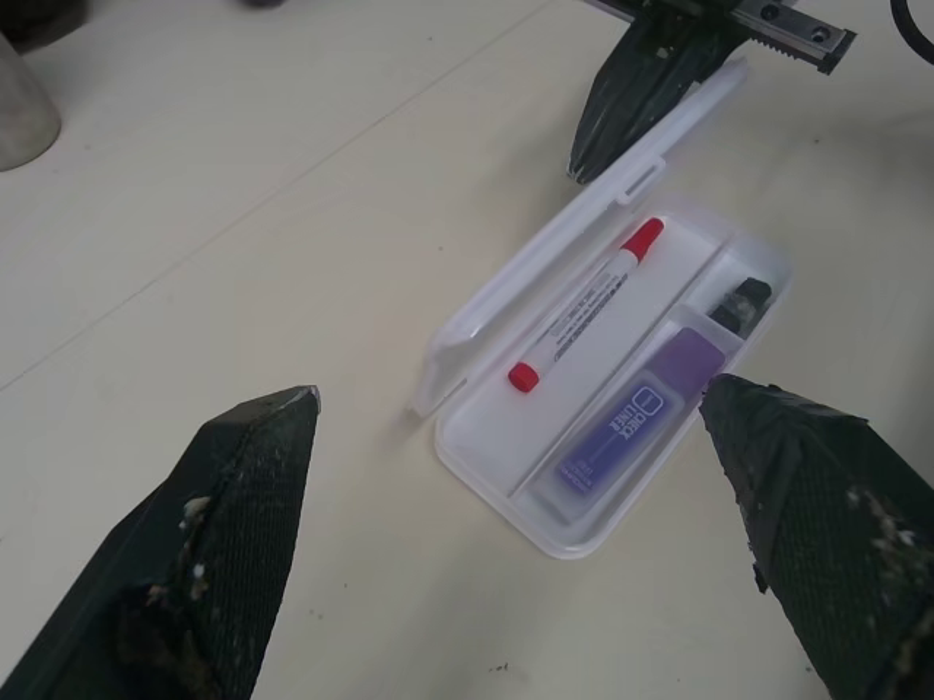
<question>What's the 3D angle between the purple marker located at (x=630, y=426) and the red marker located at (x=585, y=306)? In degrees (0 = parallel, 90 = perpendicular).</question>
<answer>5 degrees</answer>
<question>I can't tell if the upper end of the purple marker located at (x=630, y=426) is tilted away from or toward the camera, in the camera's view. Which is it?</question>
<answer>away</answer>
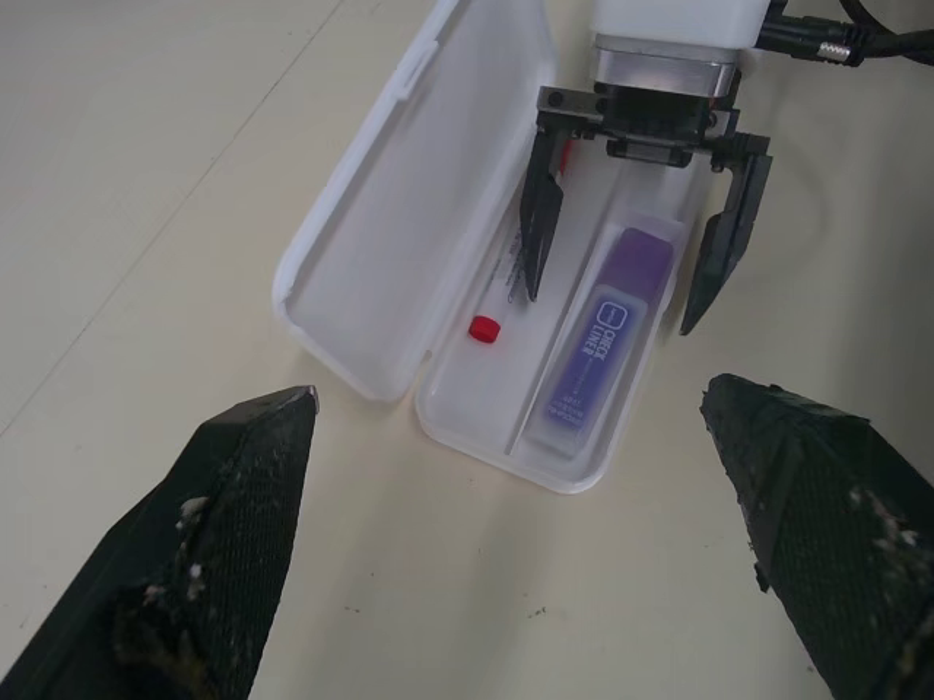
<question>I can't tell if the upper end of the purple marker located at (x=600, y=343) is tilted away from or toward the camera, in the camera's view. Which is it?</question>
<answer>away</answer>
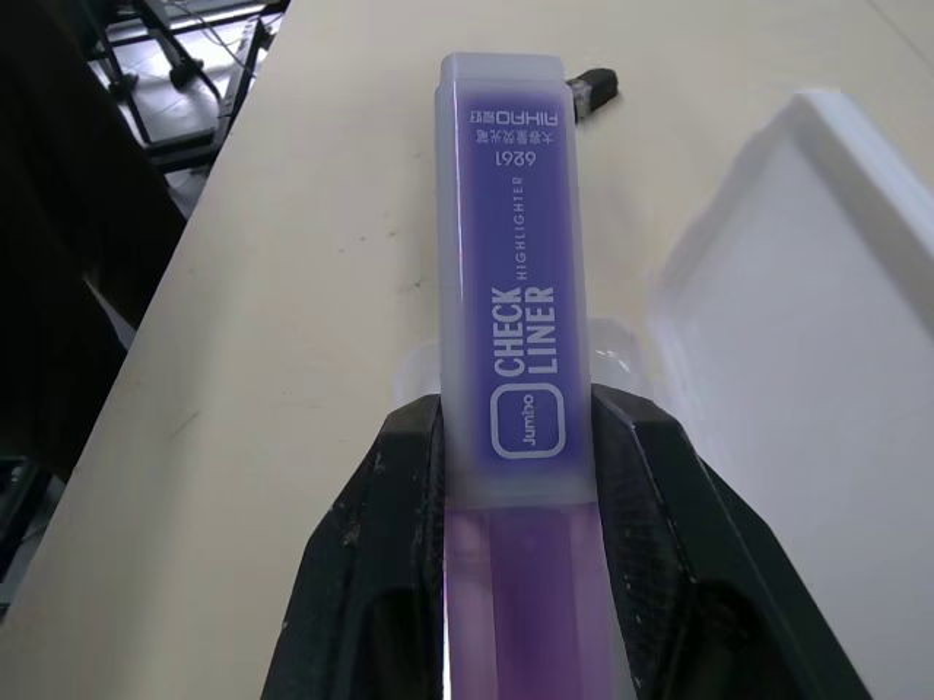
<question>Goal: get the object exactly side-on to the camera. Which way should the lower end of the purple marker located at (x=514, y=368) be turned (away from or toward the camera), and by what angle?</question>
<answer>turn it away from the camera by 6 degrees</answer>
